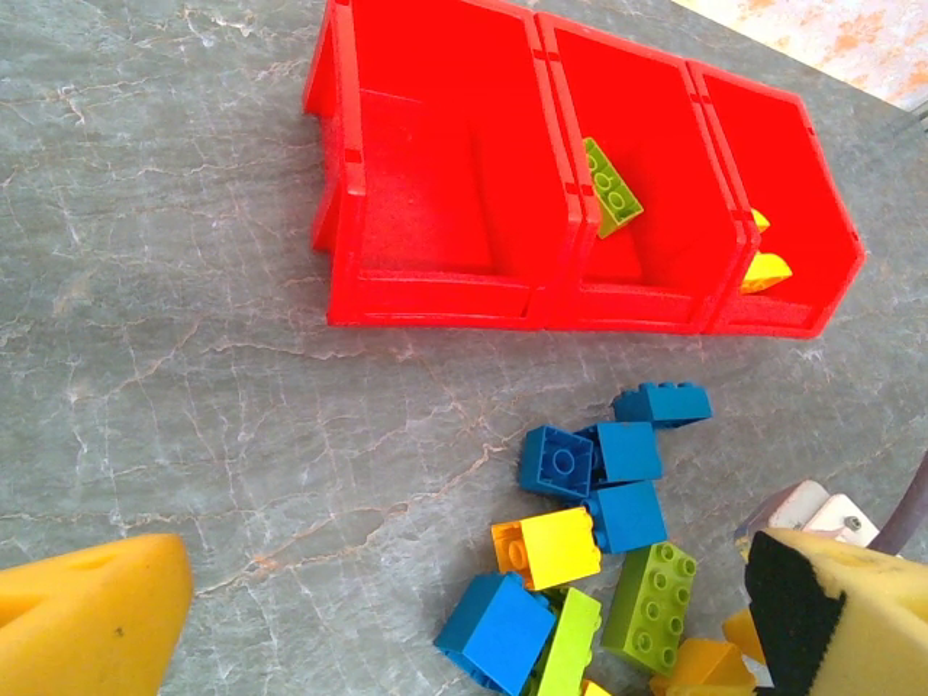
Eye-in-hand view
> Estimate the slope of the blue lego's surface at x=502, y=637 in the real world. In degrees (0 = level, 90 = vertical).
1 degree.
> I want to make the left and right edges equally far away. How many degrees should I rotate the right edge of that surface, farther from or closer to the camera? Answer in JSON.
{"turn": "closer", "degrees": 27}
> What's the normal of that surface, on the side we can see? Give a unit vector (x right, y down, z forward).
[0.40, -0.35, -0.85]
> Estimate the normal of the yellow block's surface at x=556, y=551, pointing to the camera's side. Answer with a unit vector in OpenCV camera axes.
[0.39, -0.37, -0.84]
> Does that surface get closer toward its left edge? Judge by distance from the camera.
Yes.
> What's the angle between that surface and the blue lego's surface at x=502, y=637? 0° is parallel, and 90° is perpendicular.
1 degree.
